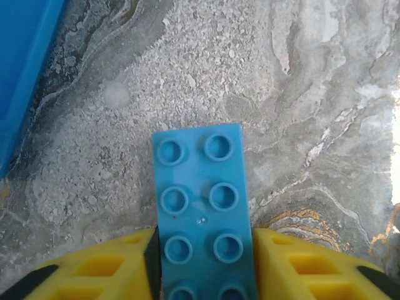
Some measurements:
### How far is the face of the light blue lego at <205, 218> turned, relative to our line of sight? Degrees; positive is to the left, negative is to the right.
8

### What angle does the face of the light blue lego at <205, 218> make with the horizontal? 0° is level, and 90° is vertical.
2°

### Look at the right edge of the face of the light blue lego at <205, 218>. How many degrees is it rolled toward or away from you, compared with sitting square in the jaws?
7° toward

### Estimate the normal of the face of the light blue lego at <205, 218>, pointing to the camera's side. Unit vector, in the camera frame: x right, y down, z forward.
x=-0.15, y=-0.08, z=-0.98

